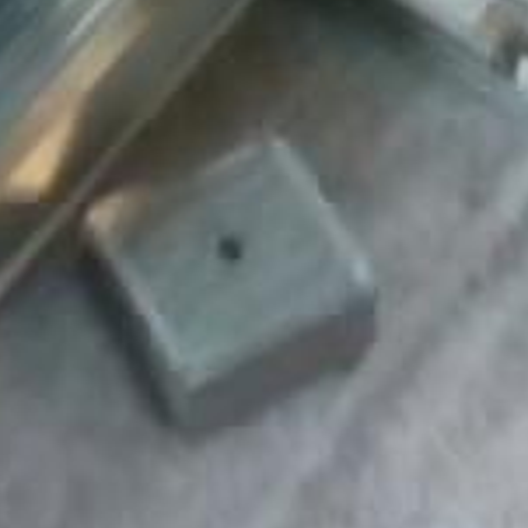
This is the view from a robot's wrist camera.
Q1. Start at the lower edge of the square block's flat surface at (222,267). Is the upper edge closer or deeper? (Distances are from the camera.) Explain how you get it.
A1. Normal (right, down, forward): x=-0.03, y=-0.45, z=-0.89
Result: deeper

